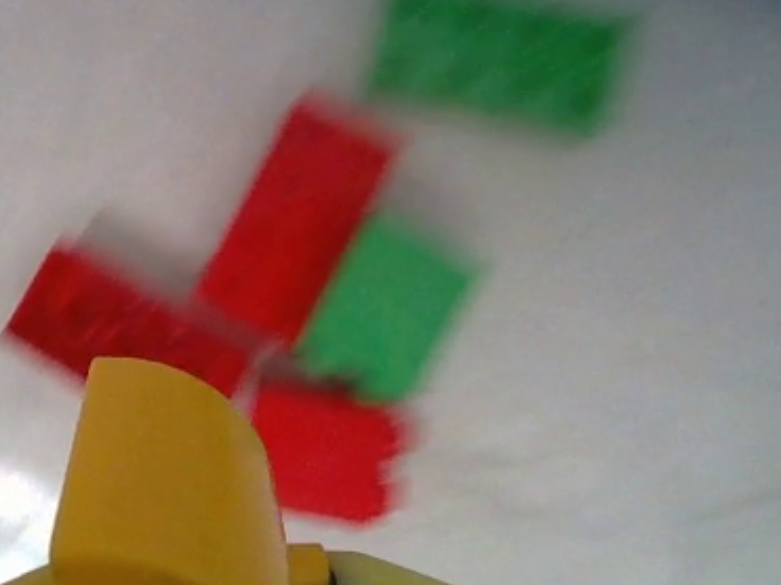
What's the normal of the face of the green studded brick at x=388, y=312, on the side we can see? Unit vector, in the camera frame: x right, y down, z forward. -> x=0.12, y=0.08, z=-0.99
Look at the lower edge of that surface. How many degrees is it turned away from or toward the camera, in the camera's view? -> away from the camera by 6 degrees
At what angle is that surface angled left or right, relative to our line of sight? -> right by 7 degrees
